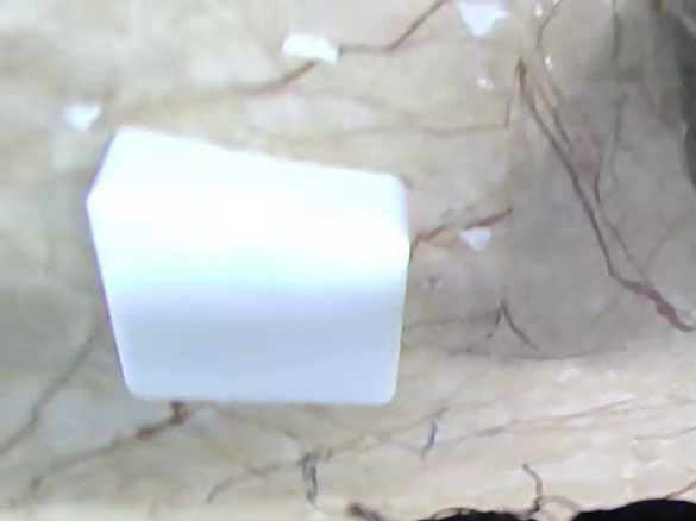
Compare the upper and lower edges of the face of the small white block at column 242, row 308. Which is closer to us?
The upper edge.
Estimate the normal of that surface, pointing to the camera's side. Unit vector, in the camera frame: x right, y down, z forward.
(-0.02, 0.55, -0.84)
